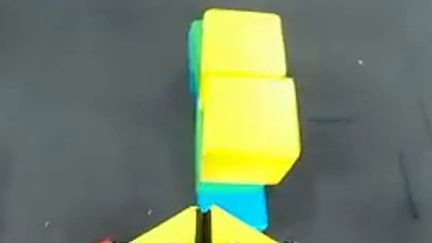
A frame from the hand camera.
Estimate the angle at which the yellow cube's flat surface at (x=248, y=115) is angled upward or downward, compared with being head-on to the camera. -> Up by 27 deg.
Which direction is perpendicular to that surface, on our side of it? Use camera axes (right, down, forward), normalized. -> x=0.03, y=-0.44, z=-0.90
